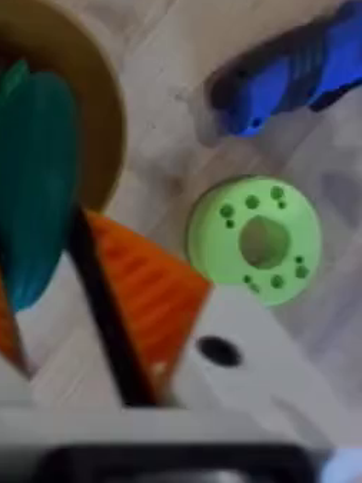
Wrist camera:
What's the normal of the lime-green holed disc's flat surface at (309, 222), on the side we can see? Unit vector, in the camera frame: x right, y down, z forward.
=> [0.56, 0.02, -0.83]
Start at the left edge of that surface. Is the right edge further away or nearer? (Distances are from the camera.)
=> Further away
